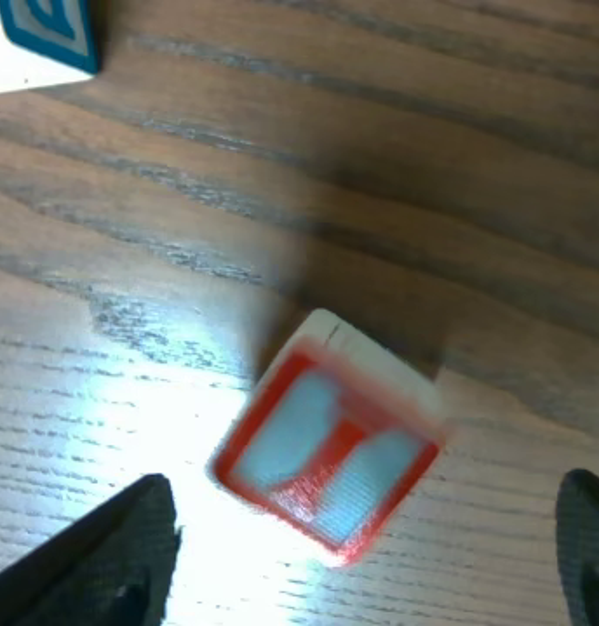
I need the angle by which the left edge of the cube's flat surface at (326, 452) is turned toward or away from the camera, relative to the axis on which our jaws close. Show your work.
Normal (right, down, forward): [-0.12, -0.06, -0.99]
Line between the fingertips: [0.99, 0.01, -0.11]
Result: away by 1 degree
